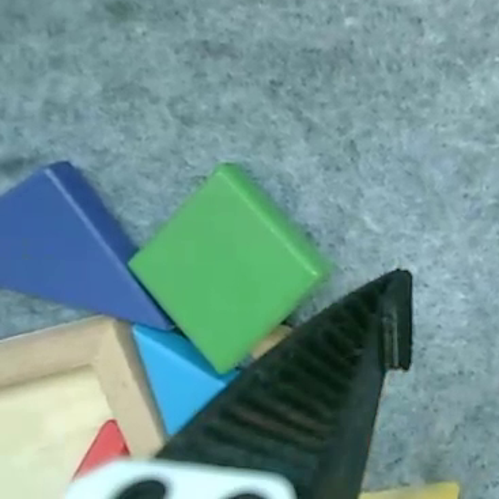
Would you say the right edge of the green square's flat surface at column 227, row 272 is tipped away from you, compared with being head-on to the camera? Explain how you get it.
Normal (right, down, forward): x=-0.45, y=0.16, z=-0.88
Result: no

